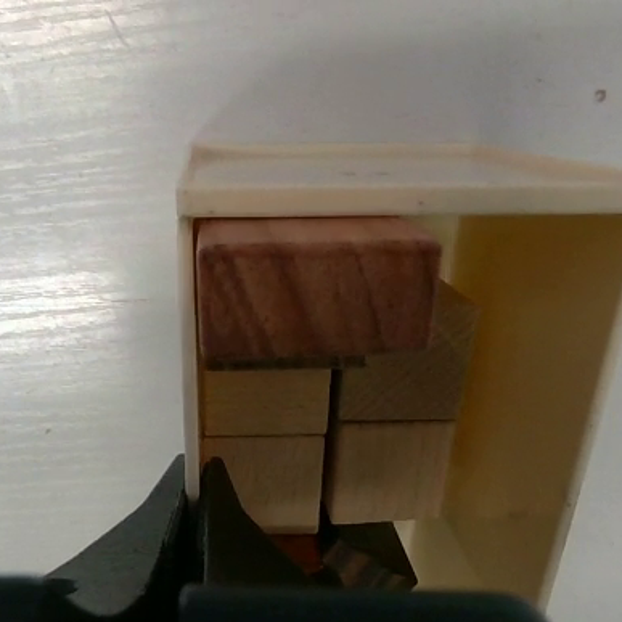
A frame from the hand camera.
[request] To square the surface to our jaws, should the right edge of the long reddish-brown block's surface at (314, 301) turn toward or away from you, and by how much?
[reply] Turn it 2 deg toward me
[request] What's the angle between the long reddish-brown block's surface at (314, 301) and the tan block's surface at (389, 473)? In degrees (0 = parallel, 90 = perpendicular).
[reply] 1 deg
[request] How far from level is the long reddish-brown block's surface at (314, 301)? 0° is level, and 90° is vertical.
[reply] 2 deg
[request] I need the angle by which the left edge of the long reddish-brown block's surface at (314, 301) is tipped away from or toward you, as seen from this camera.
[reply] 9 deg toward
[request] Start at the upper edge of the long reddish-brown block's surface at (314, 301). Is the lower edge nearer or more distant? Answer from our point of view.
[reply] More distant
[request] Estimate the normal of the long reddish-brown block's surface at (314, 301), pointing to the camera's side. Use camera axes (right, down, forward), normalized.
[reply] (0.14, 0.34, -0.93)
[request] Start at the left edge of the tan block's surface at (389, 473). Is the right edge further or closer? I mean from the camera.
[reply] Further
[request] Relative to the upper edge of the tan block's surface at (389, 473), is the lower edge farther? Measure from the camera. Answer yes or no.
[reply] Yes
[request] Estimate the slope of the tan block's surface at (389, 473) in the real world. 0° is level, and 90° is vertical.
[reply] 2 deg
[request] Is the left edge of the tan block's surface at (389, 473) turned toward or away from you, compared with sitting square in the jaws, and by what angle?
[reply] 3 deg toward
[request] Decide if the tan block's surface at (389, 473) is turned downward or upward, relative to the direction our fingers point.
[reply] Up
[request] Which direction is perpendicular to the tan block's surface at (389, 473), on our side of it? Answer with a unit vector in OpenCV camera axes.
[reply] (0.16, 0.36, -0.92)
